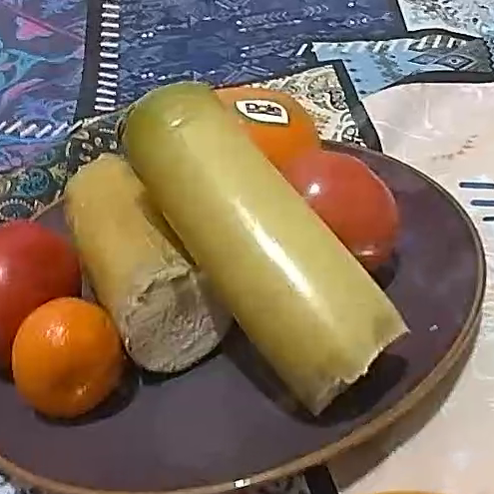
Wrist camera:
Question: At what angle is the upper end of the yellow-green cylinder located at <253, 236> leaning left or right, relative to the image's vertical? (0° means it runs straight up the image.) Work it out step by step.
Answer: Ends: upper <149, 92>; lower <360, 381>
Result: left by 36 degrees

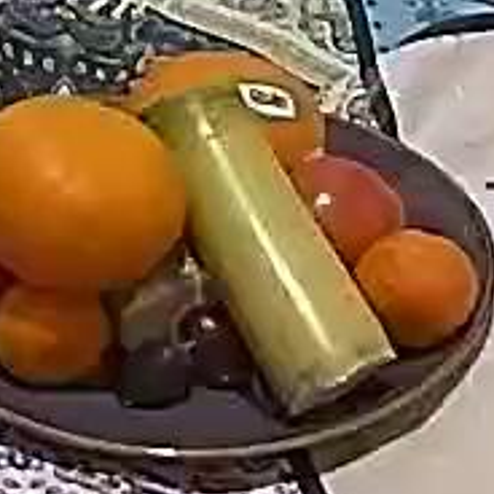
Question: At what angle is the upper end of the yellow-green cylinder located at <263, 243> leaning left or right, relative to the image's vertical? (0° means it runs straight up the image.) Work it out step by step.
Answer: Ends: upper <190, 85>; lower <338, 399>
Result: left by 25 degrees

